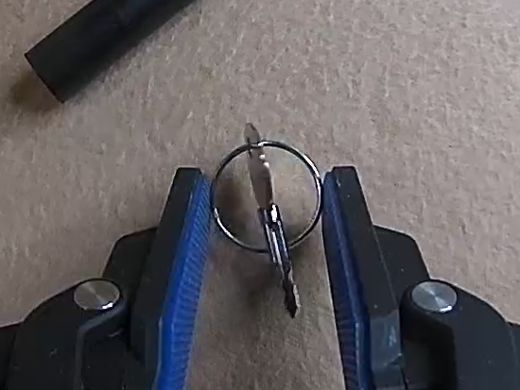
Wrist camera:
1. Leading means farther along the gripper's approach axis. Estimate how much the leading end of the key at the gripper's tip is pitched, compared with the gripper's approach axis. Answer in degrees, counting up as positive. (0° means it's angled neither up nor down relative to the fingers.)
54
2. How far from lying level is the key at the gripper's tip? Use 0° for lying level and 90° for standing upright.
5 degrees.
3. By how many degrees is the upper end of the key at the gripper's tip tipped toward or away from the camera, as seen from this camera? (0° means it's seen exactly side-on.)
3 degrees away.
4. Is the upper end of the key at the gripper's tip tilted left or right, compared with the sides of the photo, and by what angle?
14 degrees left.
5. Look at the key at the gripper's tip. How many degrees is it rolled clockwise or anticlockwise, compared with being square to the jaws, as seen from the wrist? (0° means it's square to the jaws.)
17 degrees anticlockwise.
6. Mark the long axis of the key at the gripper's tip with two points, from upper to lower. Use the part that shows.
(247,124) and (295,316)
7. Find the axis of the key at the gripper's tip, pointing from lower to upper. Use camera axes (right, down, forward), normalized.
(-0.24, -0.97, 0.09)
